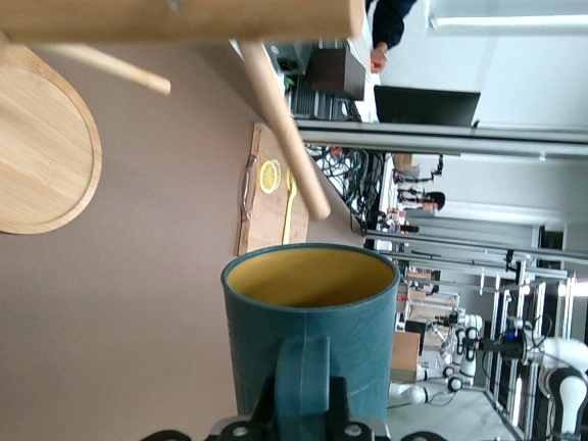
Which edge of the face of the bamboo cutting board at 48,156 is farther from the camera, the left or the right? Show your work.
Normal (right, down, forward): x=0.94, y=0.09, z=-0.34
Result: The right edge.

